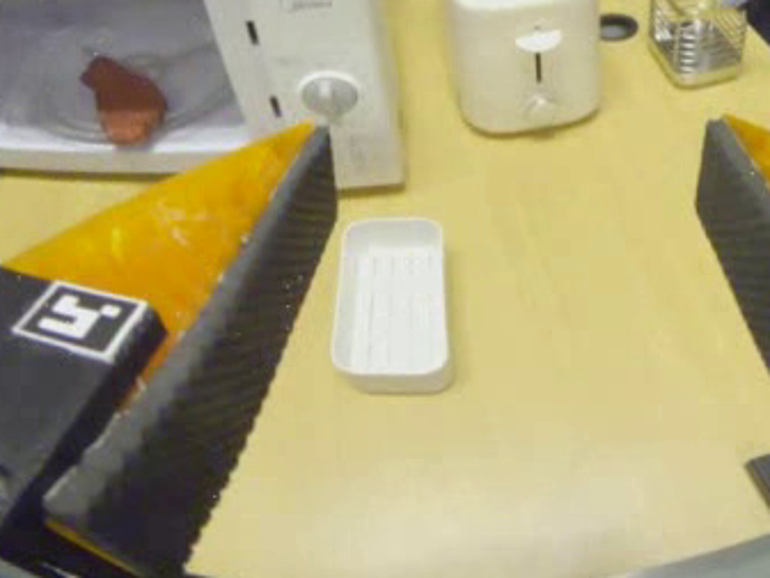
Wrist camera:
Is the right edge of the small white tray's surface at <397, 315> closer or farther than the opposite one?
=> closer
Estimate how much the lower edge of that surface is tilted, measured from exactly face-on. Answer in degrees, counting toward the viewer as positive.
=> 30
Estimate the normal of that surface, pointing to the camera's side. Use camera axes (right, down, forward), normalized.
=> (-0.22, -0.53, -0.82)
